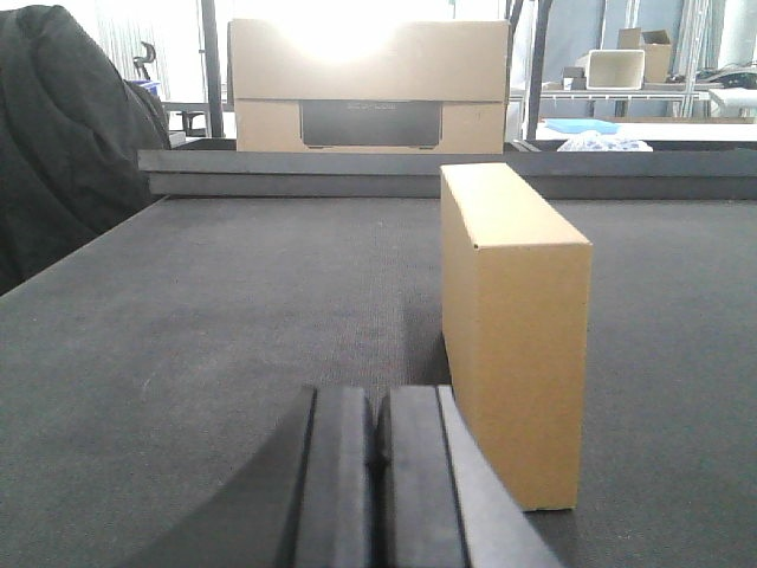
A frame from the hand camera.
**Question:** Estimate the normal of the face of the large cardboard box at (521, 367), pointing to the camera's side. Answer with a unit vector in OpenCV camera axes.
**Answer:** x=0.03, y=0.34, z=-0.94

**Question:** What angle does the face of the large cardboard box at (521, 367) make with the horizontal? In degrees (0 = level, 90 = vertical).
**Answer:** 89 degrees

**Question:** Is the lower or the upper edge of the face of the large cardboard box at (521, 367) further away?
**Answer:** the lower edge

